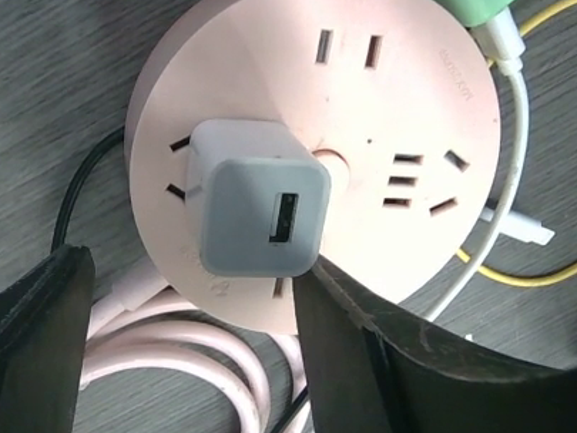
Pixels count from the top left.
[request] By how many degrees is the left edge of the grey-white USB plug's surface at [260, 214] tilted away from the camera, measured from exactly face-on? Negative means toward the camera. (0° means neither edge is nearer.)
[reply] -13
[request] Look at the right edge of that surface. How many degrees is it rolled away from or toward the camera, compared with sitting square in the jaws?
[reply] Away by 6°
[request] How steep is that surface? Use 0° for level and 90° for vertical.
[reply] 3°
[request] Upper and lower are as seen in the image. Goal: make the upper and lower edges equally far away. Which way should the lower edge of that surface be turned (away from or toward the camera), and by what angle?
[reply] Turn it toward the camera by 22°
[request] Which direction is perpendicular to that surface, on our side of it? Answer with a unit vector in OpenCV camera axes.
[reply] x=0.26, y=0.37, z=-0.89
